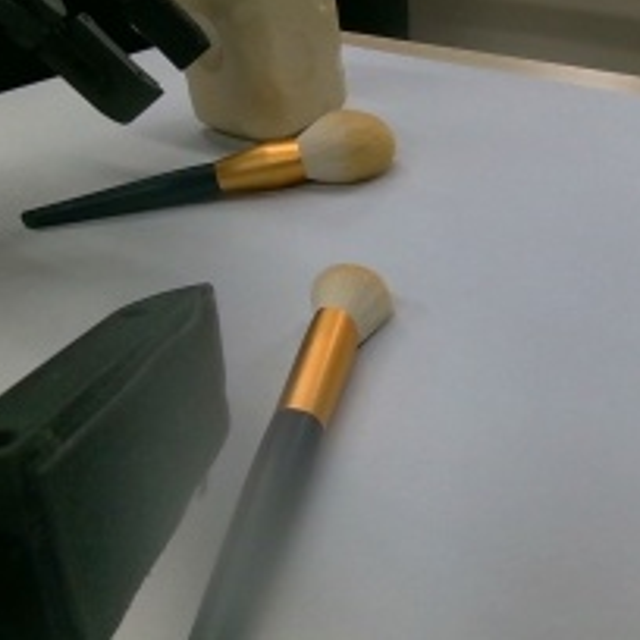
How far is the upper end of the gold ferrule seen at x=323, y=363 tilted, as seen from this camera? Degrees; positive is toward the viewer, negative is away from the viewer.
-40

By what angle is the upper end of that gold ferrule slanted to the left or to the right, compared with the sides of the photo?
19 deg right

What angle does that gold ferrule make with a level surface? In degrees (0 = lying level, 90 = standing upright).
7 deg

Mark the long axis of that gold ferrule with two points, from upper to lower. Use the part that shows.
x=342, y=309 and x=304, y=419

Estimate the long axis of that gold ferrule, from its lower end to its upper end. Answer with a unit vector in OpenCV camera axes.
x=0.25, y=-0.69, z=0.68

